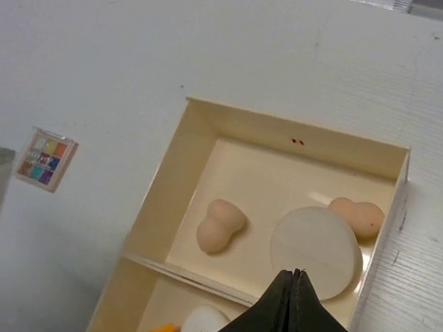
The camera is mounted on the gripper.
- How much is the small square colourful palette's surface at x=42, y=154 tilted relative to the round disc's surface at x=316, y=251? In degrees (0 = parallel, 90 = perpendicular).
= 22 deg.
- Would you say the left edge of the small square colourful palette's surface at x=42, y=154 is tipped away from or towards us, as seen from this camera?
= Away from us.
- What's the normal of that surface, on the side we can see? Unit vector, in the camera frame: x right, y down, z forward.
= (-0.44, -0.39, -0.81)
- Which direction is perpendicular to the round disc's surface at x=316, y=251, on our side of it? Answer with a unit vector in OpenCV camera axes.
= (-0.61, -0.05, -0.79)
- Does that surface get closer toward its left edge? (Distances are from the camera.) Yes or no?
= No.
